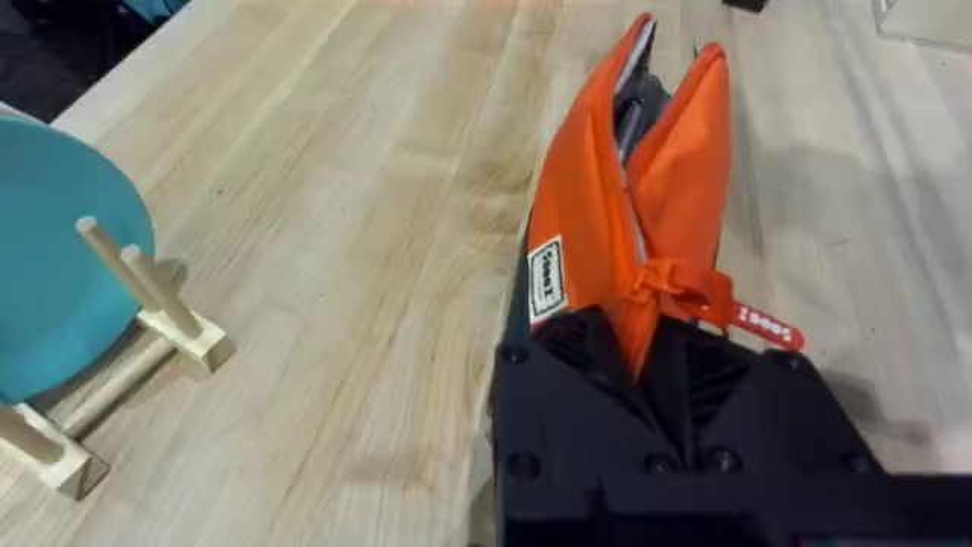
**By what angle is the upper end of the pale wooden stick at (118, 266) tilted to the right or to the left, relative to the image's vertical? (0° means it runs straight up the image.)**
to the left by 39 degrees

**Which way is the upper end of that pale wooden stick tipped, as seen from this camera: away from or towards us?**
towards us

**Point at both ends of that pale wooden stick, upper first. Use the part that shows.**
(80, 219) and (154, 310)

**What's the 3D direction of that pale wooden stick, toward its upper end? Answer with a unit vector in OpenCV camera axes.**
(-0.04, -0.65, -0.75)

